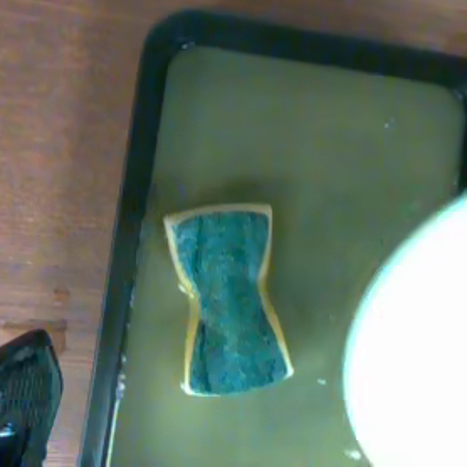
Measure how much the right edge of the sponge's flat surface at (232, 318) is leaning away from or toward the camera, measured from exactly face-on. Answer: toward the camera by 13 degrees
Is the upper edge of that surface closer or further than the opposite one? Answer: closer
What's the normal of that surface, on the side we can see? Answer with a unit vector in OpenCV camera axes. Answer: (-0.22, 0.17, -0.96)
